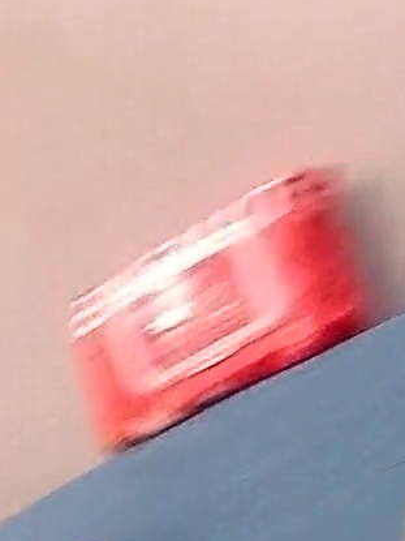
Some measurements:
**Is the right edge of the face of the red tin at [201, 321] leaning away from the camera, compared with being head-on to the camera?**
no

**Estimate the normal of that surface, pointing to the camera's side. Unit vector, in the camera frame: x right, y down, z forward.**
x=-0.53, y=-0.15, z=-0.83

